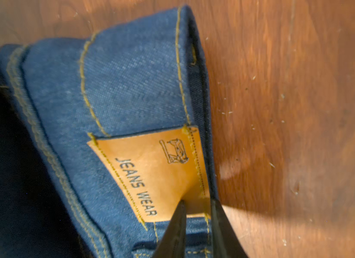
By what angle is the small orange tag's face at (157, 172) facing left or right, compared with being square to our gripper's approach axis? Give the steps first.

Normal (right, down, forward): x=-0.18, y=0.44, z=-0.88
Fingers: x=0.12, y=-0.46, z=0.88
Result: 3° left.

